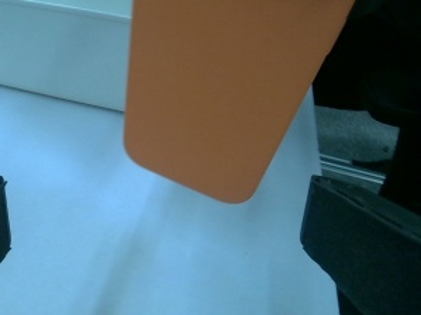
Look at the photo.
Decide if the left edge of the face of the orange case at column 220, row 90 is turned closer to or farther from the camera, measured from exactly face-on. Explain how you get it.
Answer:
Normal (right, down, forward): (-0.27, 0.50, -0.82)
Result: Farther.
